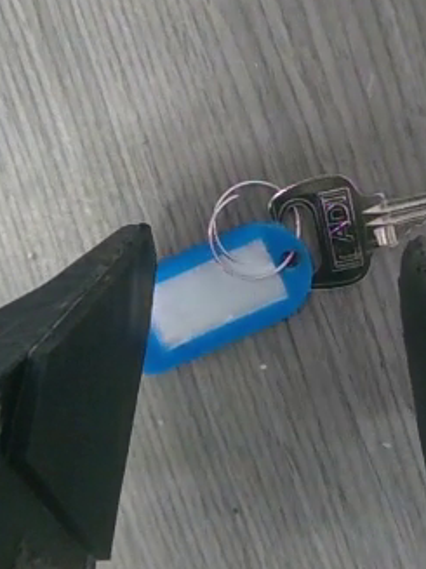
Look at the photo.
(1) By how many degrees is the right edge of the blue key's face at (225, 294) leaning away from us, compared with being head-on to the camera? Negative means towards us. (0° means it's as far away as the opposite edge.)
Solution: -5
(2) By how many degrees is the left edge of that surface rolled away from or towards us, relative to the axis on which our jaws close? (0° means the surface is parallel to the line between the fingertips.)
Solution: 1° away from us
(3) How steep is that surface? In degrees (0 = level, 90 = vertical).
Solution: 7°
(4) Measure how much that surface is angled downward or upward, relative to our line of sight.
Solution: 7° downward
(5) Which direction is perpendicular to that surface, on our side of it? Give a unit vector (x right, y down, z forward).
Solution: (-0.11, 0.11, -0.99)
